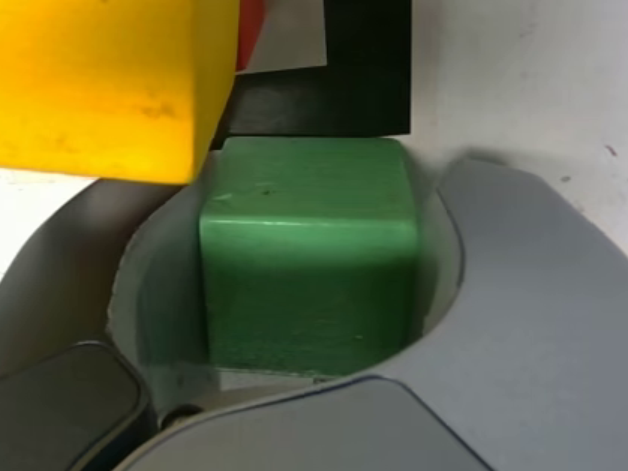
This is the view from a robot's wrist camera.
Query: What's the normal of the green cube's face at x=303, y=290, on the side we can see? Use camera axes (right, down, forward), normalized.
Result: [-0.01, 0.49, -0.87]
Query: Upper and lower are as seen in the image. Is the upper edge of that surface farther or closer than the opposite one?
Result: Closer
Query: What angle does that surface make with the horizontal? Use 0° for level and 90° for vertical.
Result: 2°
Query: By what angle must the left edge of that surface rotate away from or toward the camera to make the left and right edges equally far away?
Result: Turn it 2° toward the camera
